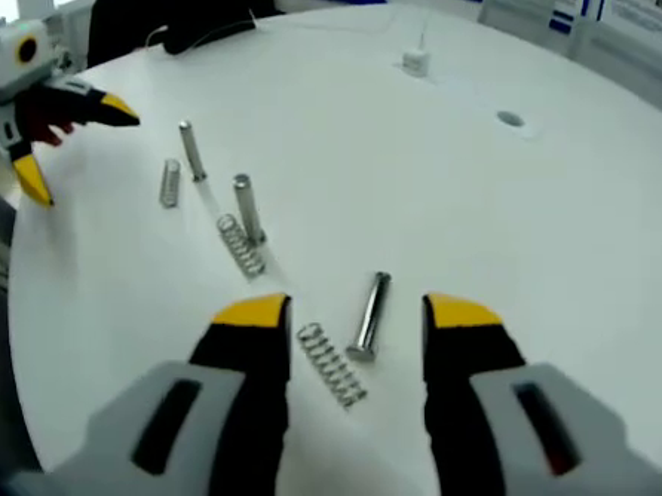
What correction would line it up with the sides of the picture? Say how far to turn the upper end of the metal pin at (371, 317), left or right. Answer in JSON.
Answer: {"turn": "left", "degrees": 15}
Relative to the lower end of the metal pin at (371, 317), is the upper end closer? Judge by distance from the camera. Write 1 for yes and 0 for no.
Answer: 0
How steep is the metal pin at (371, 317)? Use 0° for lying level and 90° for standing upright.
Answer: 6°
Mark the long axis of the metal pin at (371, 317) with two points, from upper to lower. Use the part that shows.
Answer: (383, 272) and (359, 361)
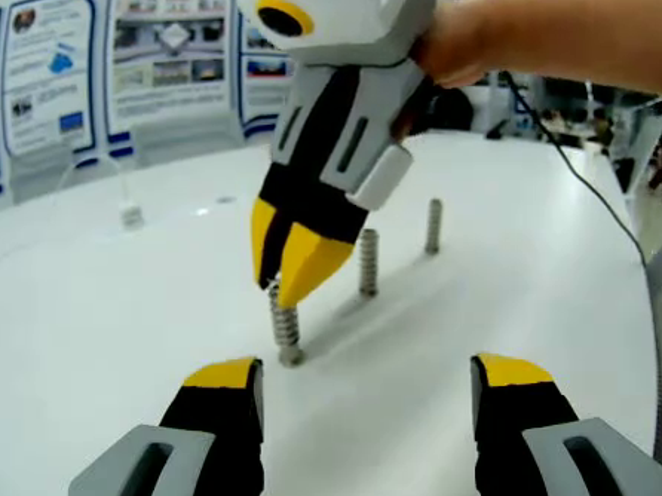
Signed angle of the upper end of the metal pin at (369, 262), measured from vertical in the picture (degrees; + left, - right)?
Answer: -1
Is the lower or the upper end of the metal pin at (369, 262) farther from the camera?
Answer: the lower end
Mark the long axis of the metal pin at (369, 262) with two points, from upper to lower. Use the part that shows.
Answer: (369, 229) and (368, 296)
